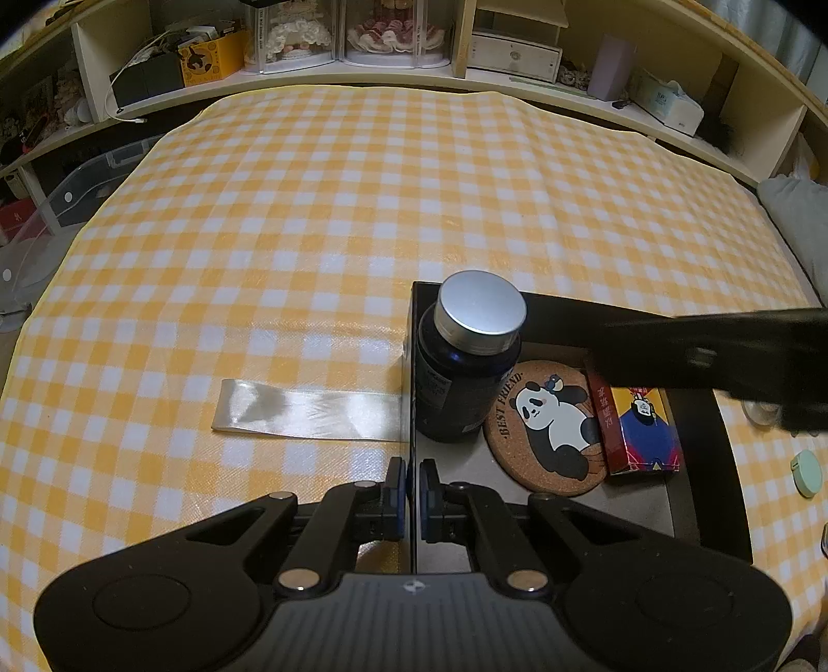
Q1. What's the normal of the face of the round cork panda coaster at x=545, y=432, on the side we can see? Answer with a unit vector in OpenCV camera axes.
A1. x=0.11, y=-0.61, z=-0.78

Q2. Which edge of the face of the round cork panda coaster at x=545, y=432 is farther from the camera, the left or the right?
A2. Right

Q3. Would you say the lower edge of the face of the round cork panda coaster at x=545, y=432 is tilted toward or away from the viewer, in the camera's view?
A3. Toward

